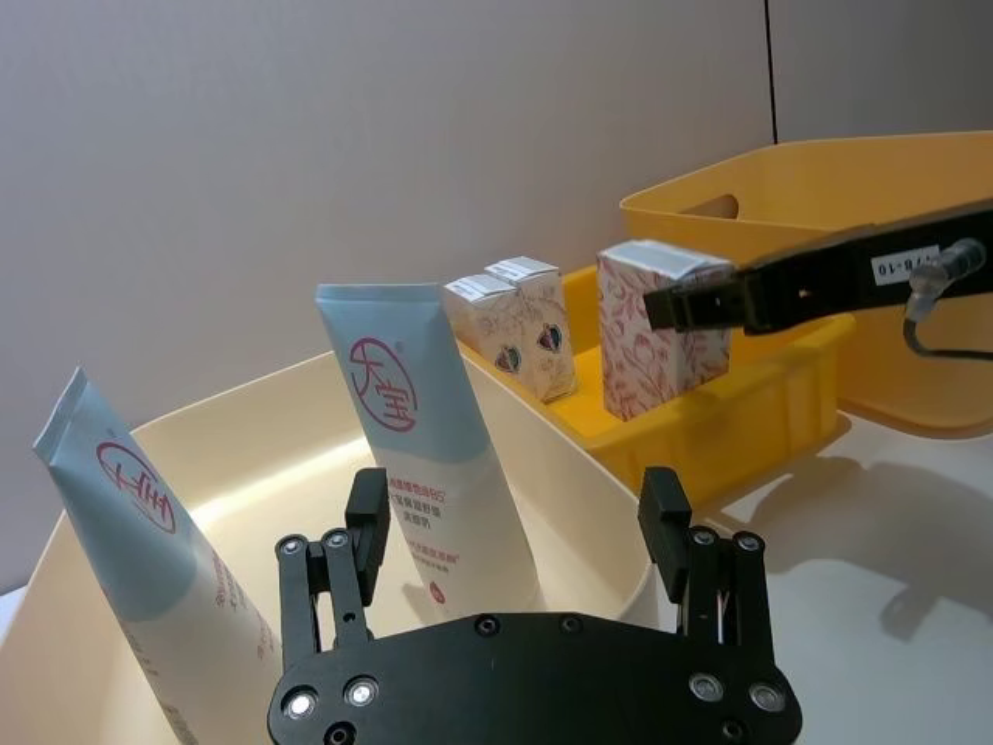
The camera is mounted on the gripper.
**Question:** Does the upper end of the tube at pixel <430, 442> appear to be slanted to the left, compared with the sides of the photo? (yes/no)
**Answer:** yes

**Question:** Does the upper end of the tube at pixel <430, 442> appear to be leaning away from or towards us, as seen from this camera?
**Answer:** towards us

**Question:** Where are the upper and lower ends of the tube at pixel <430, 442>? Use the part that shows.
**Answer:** <363, 269> and <500, 620>

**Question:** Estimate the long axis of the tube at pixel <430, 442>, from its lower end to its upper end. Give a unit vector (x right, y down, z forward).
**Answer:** (-0.31, -0.91, -0.28)

